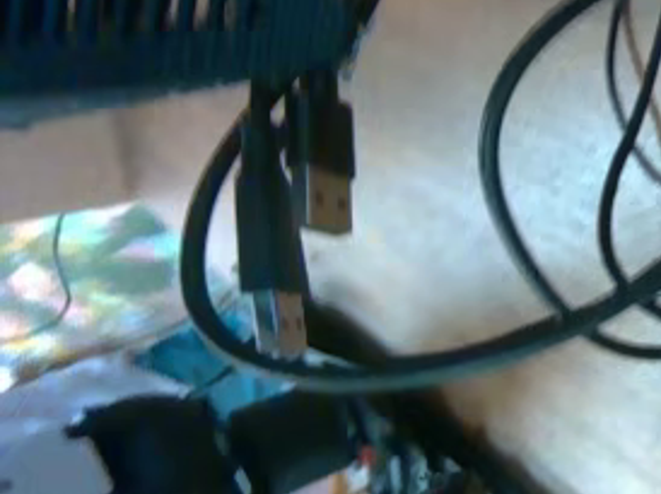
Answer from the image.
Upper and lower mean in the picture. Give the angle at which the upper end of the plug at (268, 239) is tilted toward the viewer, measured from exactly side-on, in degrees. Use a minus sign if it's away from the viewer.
-10
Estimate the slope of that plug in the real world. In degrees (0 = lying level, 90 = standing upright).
11 degrees
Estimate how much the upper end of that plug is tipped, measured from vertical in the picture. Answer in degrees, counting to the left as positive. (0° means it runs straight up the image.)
7
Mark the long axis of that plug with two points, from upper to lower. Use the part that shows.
(254, 116) and (282, 360)
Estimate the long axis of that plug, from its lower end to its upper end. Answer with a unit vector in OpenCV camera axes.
[-0.11, -0.98, 0.16]
